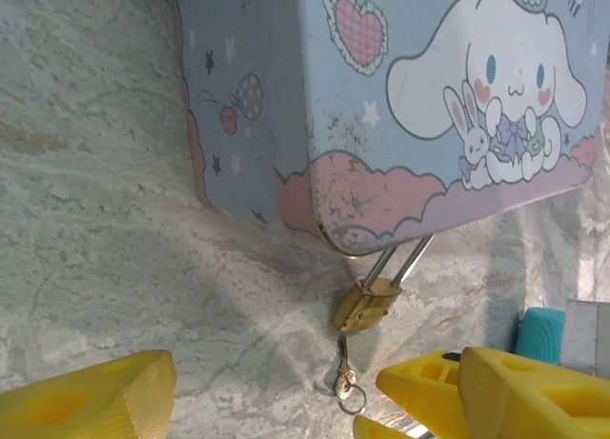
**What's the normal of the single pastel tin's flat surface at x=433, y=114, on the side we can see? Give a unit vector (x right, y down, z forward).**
x=0.59, y=0.11, z=-0.80

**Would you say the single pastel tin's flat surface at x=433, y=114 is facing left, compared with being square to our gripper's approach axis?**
No.

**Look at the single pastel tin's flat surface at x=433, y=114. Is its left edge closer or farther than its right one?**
Closer.

